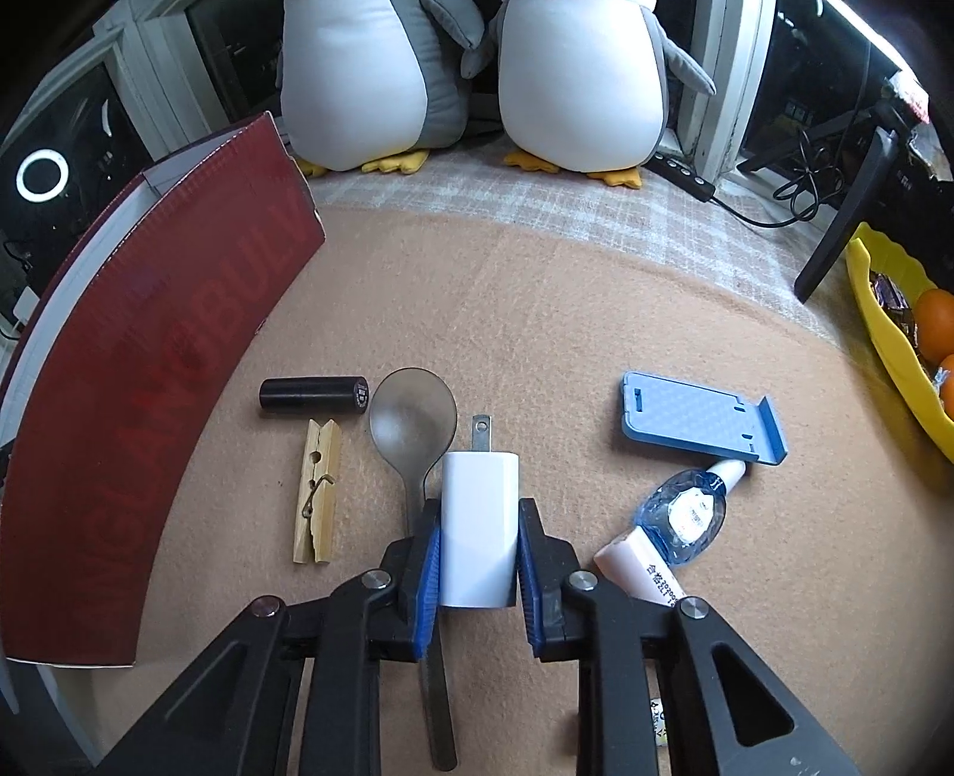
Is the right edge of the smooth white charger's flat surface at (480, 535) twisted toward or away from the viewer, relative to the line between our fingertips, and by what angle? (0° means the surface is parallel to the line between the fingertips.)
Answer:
2 degrees toward
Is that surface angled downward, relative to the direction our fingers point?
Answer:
No
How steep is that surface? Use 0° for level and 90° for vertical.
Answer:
6 degrees
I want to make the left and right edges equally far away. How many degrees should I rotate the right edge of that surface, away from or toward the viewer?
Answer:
Turn it 1 degree away from the viewer
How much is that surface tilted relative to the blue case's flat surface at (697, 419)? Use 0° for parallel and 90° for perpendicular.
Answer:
21 degrees
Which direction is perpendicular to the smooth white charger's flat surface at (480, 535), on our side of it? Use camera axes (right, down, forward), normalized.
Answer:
(-0.03, -0.39, -0.92)
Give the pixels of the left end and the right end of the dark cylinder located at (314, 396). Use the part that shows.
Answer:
(259, 396) and (369, 395)
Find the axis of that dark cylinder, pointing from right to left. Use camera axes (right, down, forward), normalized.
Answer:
(-1.00, -0.01, 0.08)
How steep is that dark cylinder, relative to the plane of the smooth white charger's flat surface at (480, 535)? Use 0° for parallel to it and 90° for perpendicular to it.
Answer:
2 degrees
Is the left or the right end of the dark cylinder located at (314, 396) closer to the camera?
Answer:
Right
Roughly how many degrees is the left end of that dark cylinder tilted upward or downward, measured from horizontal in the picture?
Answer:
0 degrees
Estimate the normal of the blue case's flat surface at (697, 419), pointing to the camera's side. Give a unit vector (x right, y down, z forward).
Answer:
(-0.03, -0.69, -0.73)
